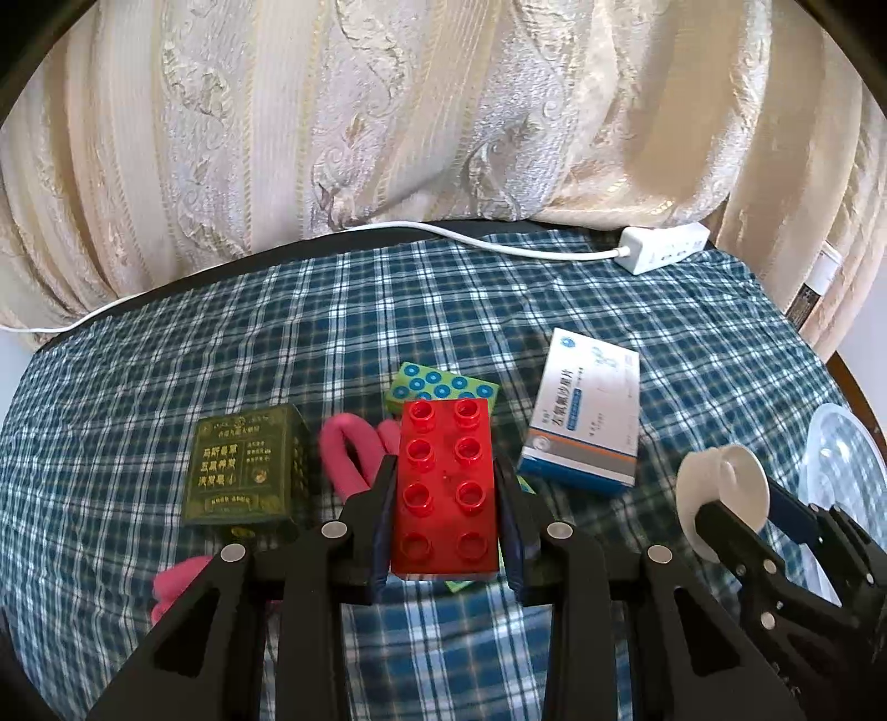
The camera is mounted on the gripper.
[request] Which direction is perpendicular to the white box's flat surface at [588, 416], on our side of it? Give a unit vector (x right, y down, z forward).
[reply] (-0.01, -0.67, -0.75)
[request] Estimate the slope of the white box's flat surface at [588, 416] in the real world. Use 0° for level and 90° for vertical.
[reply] 1°.
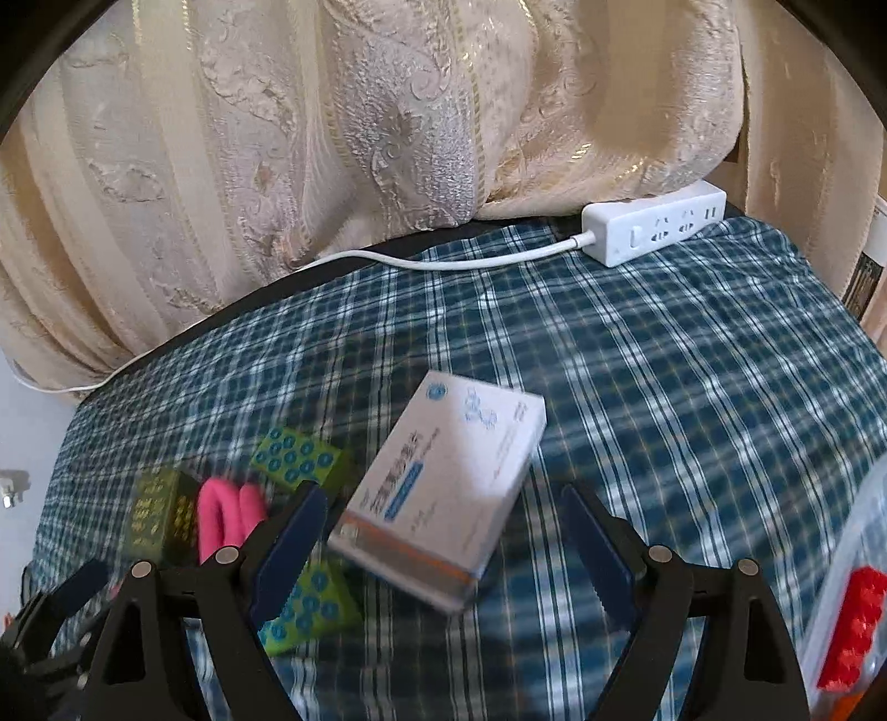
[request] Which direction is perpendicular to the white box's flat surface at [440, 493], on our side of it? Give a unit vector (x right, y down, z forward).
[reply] (-0.24, -0.66, -0.71)
